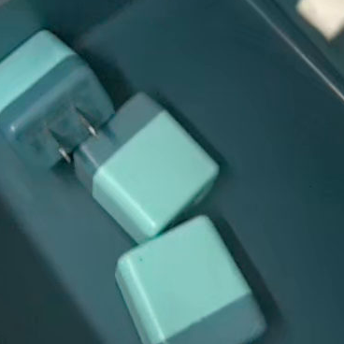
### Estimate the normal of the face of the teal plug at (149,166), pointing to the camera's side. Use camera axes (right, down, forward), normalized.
(0.13, -0.32, -0.94)

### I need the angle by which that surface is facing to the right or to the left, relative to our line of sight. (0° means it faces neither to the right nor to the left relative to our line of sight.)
To the right by 6°.

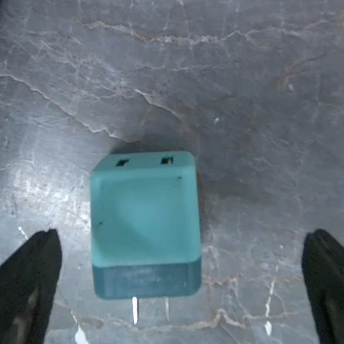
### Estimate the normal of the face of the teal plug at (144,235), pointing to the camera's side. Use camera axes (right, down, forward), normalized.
(-0.02, 0.30, -0.95)

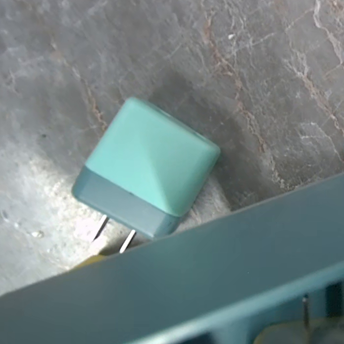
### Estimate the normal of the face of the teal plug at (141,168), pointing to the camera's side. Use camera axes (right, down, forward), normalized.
(-0.23, 0.07, -0.97)

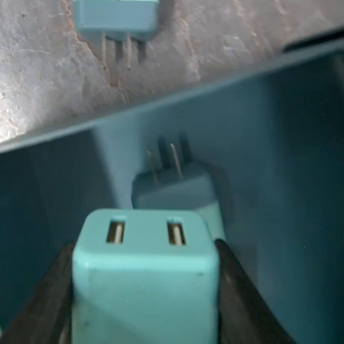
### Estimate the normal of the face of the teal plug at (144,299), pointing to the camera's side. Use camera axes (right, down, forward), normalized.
(0.11, 0.35, -0.93)

